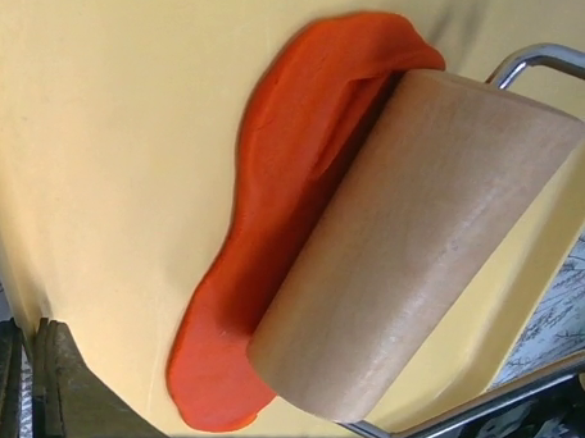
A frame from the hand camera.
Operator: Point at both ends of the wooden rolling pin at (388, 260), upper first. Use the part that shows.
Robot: (500, 88) and (294, 405)
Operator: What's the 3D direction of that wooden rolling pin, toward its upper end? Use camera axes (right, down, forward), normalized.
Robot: x=0.42, y=-0.87, z=-0.24
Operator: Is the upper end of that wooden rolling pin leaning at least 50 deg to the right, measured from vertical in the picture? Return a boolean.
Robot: False
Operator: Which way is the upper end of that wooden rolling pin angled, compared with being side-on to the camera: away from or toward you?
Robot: Toward me.
